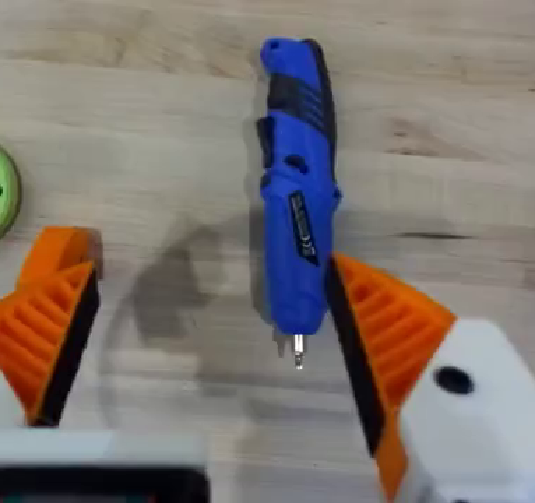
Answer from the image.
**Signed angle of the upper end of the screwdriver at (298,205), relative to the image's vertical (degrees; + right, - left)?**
0

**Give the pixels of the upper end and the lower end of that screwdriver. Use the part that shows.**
(297,36) and (298,368)

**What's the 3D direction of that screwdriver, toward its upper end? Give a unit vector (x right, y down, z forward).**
[0.00, -1.00, 0.07]

